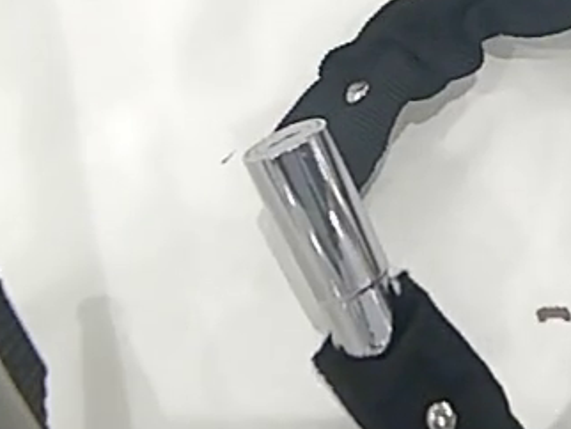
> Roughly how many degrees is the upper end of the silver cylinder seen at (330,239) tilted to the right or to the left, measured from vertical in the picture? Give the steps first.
Ends: upper (281,128); lower (380,353)
Result: 24 degrees to the left
